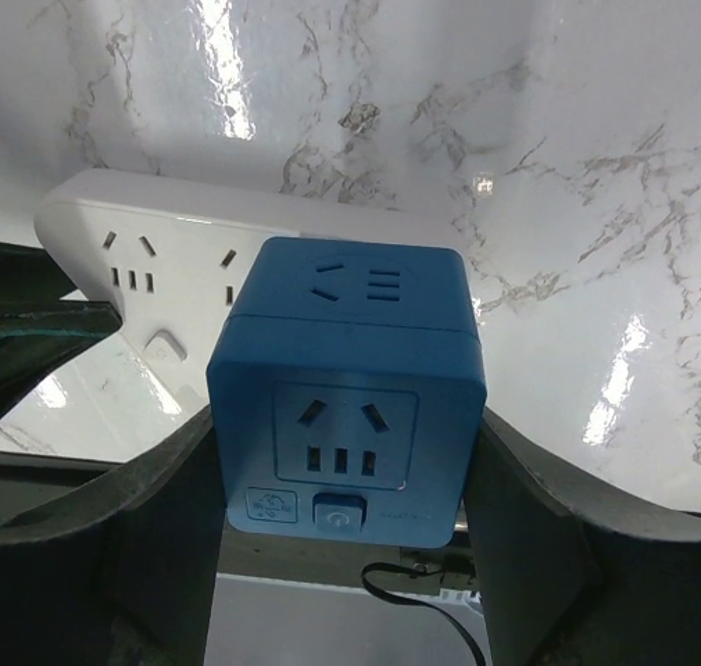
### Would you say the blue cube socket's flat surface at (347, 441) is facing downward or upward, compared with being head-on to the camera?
downward

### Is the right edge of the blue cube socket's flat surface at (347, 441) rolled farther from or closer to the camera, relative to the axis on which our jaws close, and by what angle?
closer to the camera by 4°

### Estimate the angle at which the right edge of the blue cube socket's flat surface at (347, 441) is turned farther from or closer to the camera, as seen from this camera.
closer to the camera by 5°

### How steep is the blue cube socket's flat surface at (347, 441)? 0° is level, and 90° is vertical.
11°

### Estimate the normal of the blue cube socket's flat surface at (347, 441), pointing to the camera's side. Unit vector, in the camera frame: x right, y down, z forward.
x=-0.06, y=0.54, z=-0.84

